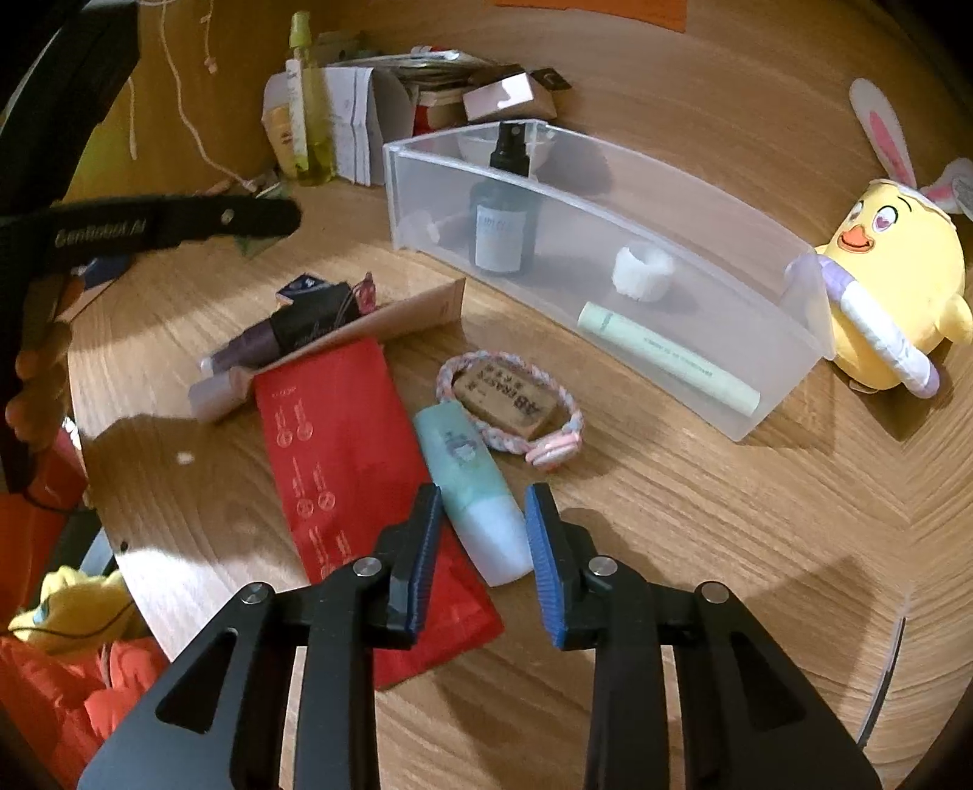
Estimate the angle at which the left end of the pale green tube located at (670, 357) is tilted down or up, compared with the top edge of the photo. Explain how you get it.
Ends: left (580, 312); right (757, 408)
Result: up by 29°
